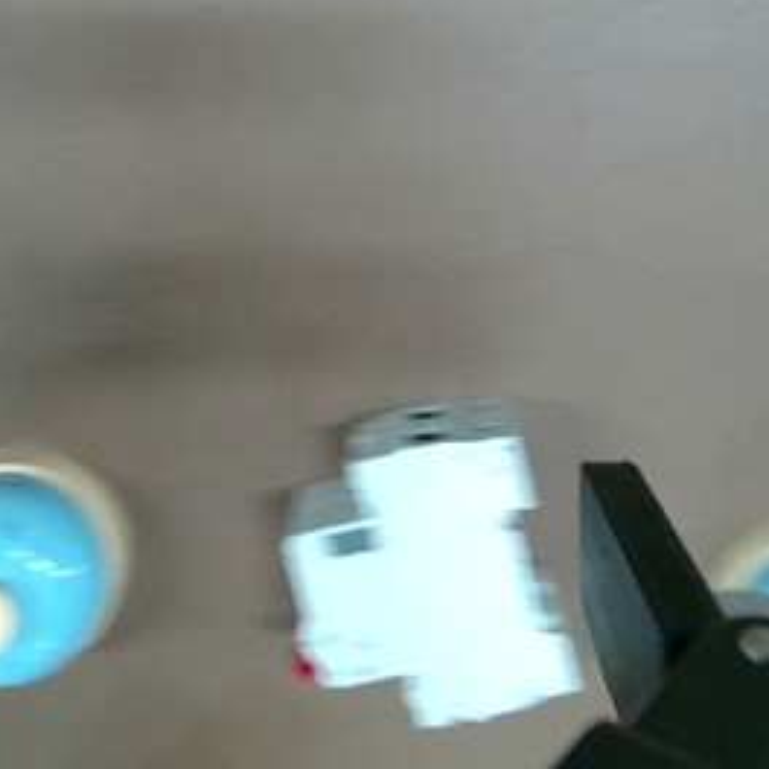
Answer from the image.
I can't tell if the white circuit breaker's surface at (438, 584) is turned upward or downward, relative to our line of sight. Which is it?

down

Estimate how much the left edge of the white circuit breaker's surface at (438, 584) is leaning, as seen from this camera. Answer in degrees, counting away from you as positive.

-2

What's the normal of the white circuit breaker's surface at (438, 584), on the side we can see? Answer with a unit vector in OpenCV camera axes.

x=-0.01, y=0.30, z=-0.95

